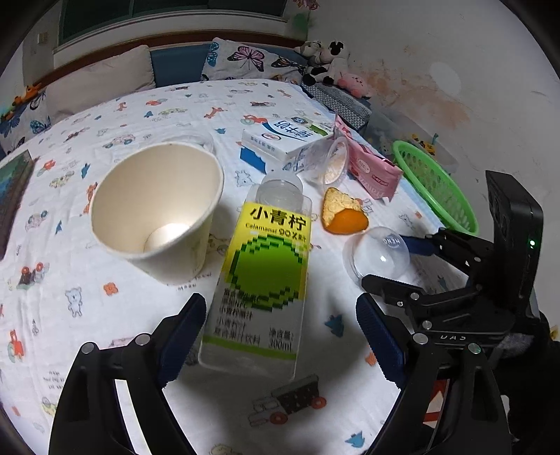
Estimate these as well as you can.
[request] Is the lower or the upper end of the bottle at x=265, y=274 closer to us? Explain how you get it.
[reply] Ends: upper x=287, y=171; lower x=245, y=376
Axis, lower to upper (right, down, forward): (0.15, -0.77, 0.62)
Result: lower
